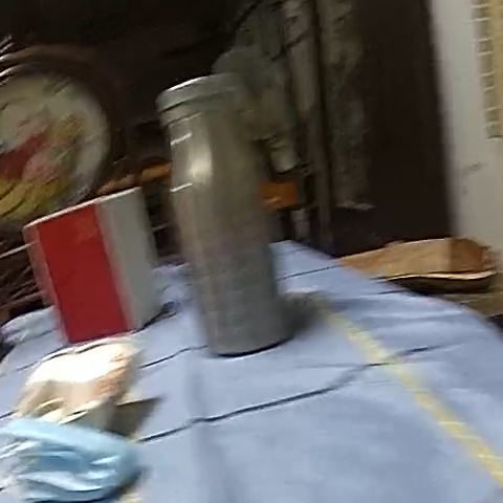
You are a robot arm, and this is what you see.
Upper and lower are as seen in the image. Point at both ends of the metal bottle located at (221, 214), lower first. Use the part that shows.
(247, 353) and (198, 78)
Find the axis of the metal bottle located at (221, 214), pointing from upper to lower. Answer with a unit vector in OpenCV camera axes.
(0.19, 0.98, -0.01)
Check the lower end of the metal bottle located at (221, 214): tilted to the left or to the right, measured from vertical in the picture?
right
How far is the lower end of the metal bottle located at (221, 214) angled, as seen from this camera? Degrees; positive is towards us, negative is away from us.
5
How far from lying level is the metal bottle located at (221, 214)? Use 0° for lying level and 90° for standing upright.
81°
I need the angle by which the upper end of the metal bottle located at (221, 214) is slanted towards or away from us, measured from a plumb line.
8° away
